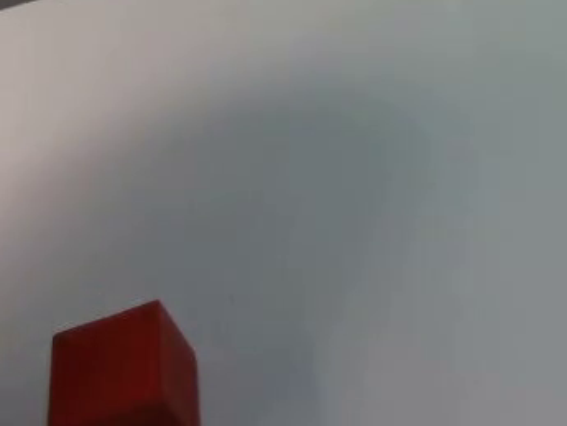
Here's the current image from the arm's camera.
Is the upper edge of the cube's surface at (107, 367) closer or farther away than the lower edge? Farther away
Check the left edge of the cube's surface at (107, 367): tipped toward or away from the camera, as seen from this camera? Away
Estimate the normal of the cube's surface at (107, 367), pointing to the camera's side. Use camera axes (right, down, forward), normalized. [-0.27, -0.62, -0.73]
